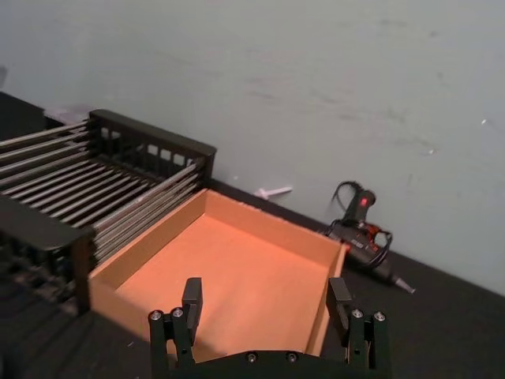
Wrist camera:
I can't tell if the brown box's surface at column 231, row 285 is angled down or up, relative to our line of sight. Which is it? Up.
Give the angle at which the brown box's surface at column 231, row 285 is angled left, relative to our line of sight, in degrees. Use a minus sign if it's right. -12
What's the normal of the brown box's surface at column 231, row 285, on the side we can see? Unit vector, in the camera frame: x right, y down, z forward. [0.20, -0.86, -0.47]
